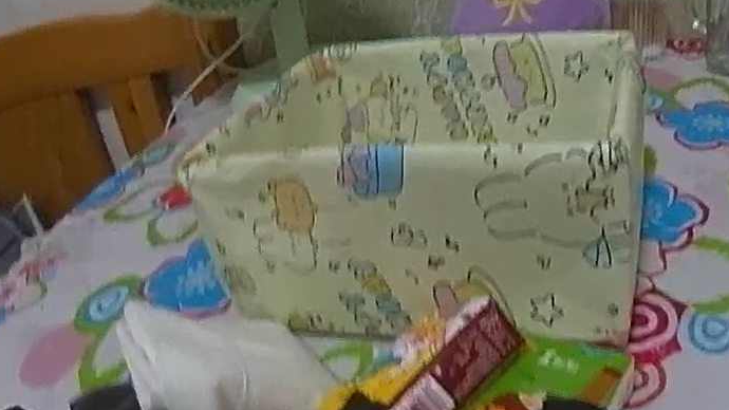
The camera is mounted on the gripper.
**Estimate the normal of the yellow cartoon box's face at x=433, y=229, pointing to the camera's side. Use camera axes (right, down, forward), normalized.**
x=-0.33, y=0.51, z=-0.80

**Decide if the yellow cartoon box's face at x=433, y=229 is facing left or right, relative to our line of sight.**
Left.

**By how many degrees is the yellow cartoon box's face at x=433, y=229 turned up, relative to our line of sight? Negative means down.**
-34

